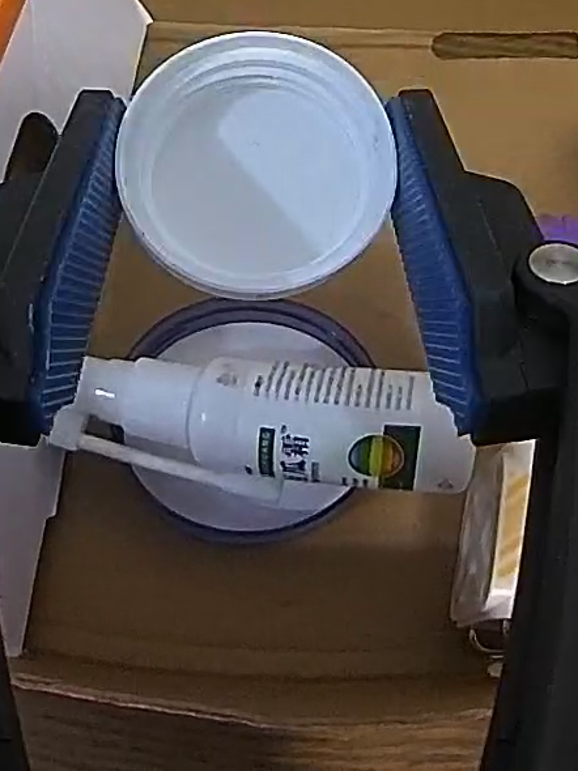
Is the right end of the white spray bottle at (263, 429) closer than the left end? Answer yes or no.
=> yes
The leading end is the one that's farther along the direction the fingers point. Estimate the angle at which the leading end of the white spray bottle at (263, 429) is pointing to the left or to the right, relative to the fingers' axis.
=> 74 degrees left
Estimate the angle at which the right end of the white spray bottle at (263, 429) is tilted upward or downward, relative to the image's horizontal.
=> 5 degrees down
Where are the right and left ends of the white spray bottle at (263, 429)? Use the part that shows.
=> (476, 434) and (53, 399)
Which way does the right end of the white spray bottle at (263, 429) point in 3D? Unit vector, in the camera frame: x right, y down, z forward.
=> x=0.96, y=0.06, z=-0.27
